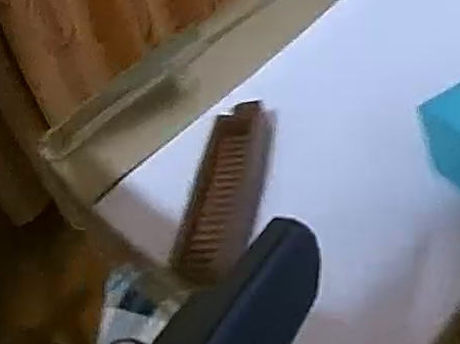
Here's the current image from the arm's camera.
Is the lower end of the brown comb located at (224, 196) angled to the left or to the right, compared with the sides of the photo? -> Left
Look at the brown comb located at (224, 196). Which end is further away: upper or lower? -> Upper
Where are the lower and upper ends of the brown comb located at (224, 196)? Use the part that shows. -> (195, 291) and (259, 102)
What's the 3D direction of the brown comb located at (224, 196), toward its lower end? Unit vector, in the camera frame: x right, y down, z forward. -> [-0.27, 0.67, -0.70]
